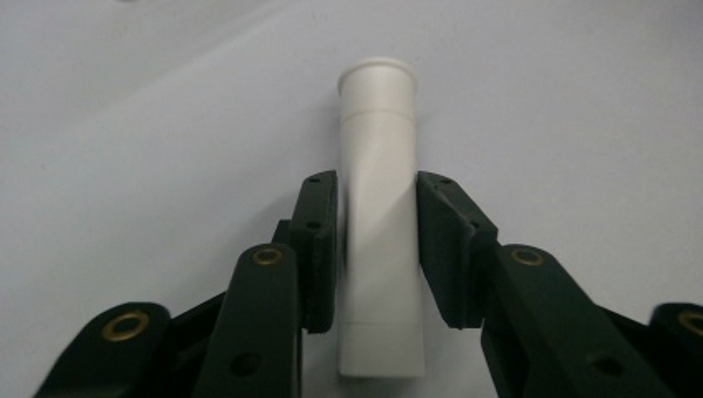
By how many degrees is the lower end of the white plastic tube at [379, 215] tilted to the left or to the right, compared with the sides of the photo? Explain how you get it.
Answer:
Ends: lower [383, 377]; upper [375, 58]
Result: 1° right
